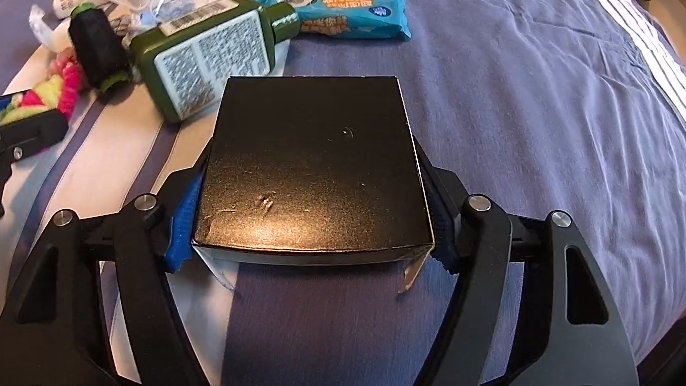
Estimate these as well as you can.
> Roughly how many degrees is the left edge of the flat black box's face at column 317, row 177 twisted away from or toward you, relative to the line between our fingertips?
Away by 1 degree
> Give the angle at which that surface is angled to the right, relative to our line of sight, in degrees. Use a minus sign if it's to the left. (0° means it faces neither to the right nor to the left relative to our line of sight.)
0
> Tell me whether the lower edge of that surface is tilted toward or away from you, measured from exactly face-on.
Toward
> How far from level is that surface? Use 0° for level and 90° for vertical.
4 degrees
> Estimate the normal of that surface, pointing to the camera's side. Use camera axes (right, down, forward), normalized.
x=0.07, y=-0.44, z=-0.90
